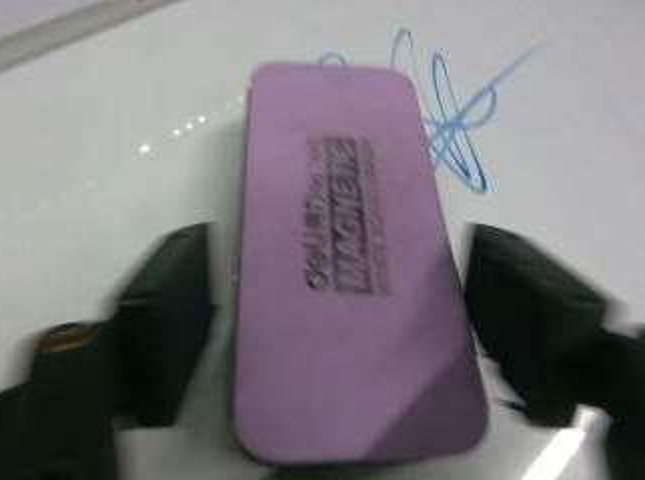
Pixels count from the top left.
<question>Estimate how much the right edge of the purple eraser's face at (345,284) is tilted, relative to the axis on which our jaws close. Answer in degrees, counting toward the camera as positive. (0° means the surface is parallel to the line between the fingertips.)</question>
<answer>-4</answer>
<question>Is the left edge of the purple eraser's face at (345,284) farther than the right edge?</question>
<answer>nope</answer>
